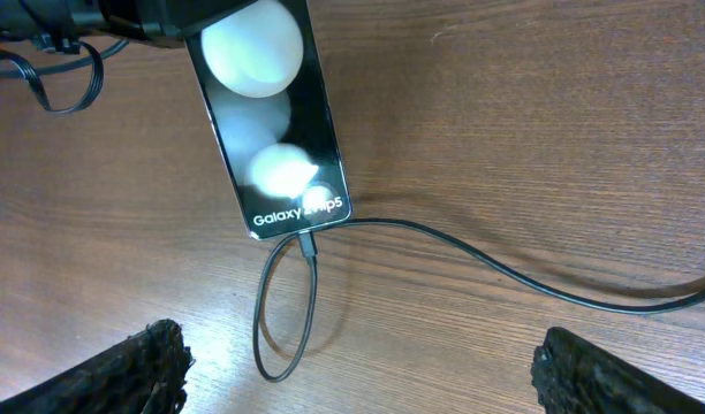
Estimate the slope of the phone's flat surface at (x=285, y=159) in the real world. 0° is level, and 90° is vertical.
38 degrees

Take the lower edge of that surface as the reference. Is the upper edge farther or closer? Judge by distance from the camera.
Closer

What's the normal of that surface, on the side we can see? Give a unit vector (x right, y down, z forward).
x=0.12, y=0.32, z=-0.94

